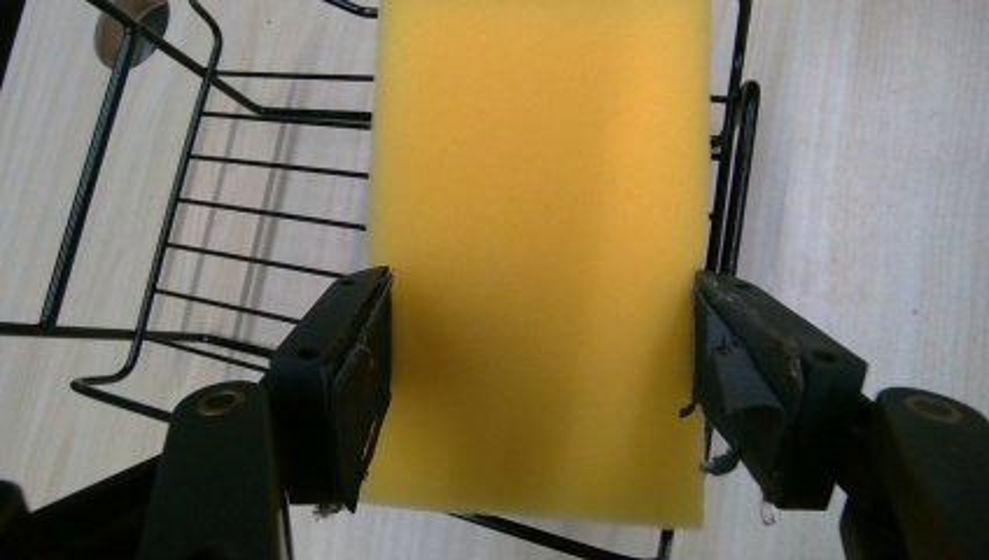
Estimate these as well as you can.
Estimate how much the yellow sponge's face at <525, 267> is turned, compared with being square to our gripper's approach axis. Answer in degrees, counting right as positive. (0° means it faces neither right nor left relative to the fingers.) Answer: -6
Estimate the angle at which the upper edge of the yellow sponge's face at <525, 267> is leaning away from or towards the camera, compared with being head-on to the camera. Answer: 5 degrees away
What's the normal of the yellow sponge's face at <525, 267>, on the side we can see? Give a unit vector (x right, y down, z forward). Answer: x=-0.09, y=-0.07, z=-0.99
